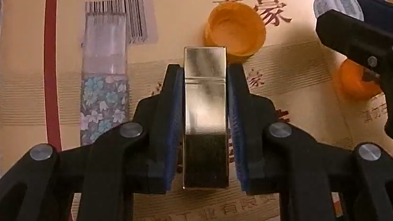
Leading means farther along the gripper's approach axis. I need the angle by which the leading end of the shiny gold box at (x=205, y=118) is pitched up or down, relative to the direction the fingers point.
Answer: Up by 42°
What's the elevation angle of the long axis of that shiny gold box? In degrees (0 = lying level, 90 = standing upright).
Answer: 5°
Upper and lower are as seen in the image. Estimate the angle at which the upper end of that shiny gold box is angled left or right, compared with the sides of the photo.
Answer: 0°
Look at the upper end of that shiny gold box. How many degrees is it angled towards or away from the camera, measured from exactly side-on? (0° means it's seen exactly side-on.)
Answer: Away from the camera by 9°
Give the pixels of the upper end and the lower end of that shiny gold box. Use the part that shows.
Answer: (x=205, y=46) and (x=206, y=188)
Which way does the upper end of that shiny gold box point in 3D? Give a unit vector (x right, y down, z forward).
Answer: x=0.01, y=-0.98, z=0.18
